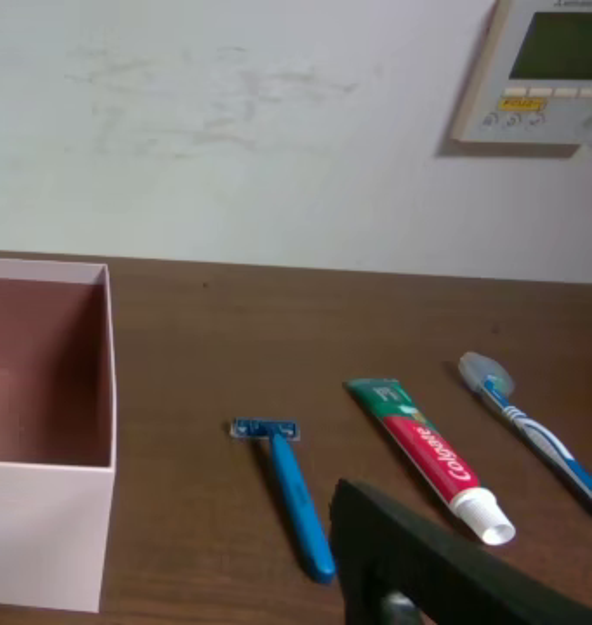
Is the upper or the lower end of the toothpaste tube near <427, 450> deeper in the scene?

Upper.

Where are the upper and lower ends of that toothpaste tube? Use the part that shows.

<362, 373> and <505, 541>

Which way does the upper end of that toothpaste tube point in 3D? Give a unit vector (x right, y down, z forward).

[-0.31, -0.43, 0.85]

